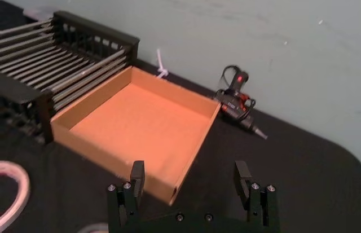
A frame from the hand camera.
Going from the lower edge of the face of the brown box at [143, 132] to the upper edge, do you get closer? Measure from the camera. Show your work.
Normal (right, down, forward): x=0.20, y=-0.74, z=-0.64
Result: No
